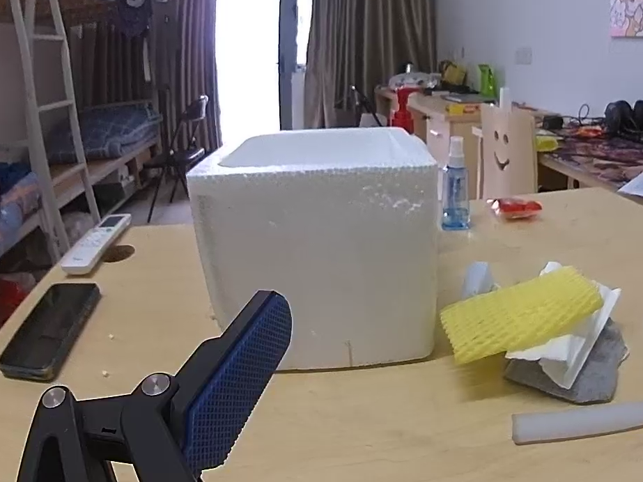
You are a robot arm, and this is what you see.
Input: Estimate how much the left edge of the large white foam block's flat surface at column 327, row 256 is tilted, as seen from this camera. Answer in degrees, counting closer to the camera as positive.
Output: -1
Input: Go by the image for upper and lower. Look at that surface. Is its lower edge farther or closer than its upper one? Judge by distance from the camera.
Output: Farther
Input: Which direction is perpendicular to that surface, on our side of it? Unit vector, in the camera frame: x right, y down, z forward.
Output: x=-0.03, y=0.39, z=-0.92
